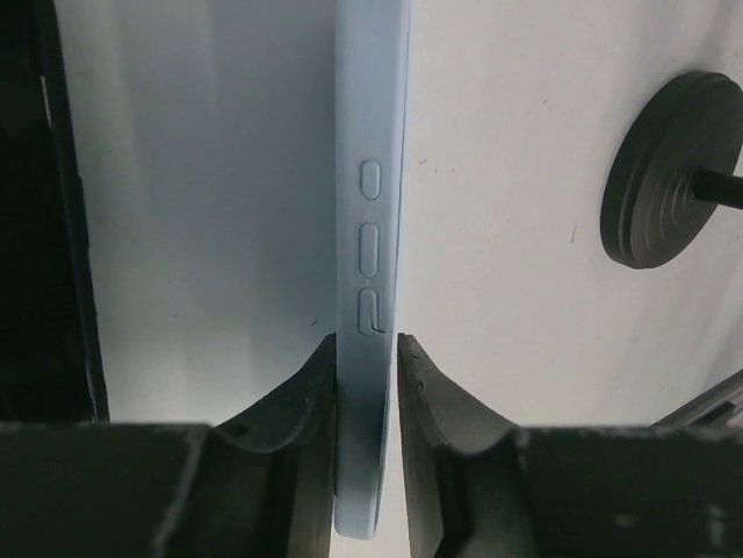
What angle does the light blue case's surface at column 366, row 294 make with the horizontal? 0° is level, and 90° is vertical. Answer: 31°
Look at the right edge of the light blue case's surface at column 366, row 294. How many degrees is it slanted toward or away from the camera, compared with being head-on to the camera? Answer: 1° away from the camera
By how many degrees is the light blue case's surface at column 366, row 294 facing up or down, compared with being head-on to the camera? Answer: 23° down
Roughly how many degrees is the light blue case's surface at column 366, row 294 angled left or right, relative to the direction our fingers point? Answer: 2° right
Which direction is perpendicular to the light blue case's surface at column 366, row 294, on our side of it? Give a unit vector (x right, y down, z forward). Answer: x=0.03, y=0.35, z=-0.94
